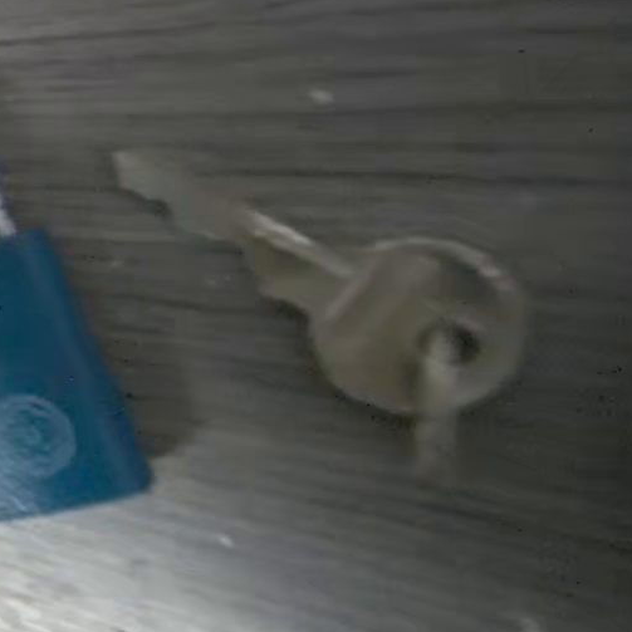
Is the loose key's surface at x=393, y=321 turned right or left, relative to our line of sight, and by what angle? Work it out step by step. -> Normal (right, down, forward): (0.01, 0.09, -1.00)
Result: right by 4°
